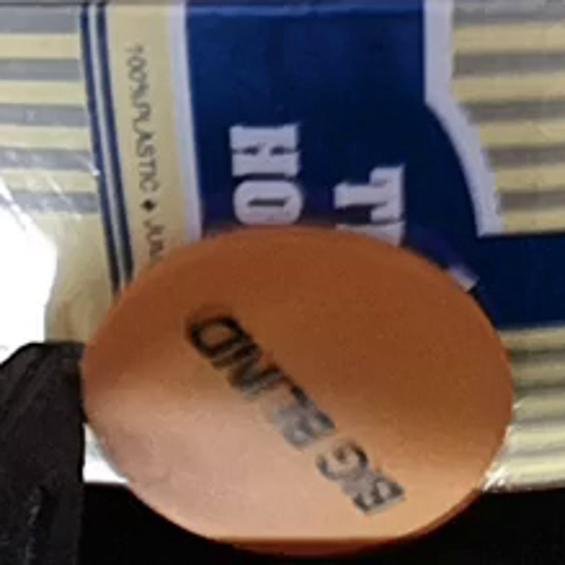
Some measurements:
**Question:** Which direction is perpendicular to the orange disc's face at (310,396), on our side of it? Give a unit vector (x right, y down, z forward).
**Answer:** [-0.11, 0.40, -0.91]

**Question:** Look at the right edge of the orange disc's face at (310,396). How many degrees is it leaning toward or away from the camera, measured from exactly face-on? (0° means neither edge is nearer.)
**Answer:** 5 deg toward.

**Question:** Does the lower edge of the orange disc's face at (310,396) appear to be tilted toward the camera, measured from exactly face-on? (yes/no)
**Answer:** No.

